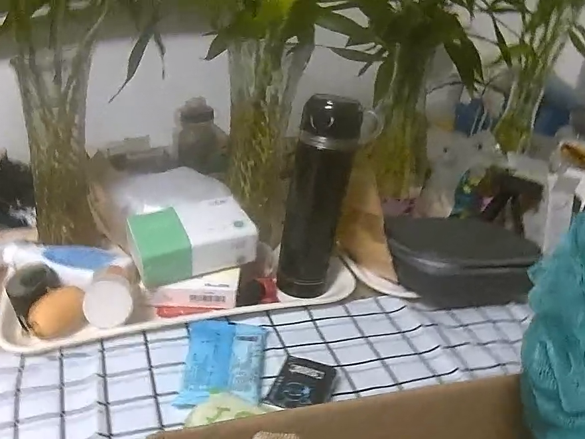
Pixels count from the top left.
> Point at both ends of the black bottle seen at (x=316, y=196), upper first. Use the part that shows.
(x=337, y=96) and (x=297, y=297)
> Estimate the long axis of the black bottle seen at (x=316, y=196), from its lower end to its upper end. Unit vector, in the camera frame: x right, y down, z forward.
[0.14, -0.91, -0.39]
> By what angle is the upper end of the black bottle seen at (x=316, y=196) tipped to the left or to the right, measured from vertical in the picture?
11° right
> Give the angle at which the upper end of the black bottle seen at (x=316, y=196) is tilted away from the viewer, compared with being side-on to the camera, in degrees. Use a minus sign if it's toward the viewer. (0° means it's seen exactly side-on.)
-21
